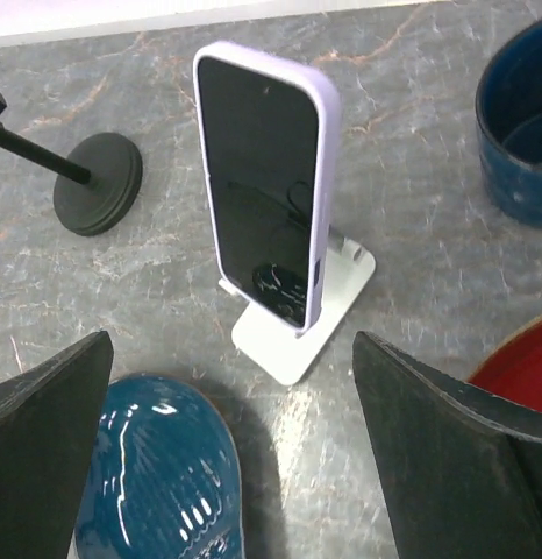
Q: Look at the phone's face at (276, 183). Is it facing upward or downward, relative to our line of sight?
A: down
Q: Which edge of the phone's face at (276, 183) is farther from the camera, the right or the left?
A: left
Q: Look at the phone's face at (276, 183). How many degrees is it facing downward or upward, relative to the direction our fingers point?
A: down by 2°
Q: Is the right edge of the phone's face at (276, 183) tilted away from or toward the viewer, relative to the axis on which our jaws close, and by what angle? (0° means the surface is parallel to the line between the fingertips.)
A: toward by 45°
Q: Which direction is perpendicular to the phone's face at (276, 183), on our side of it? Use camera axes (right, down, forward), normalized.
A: x=-0.66, y=0.56, z=-0.50
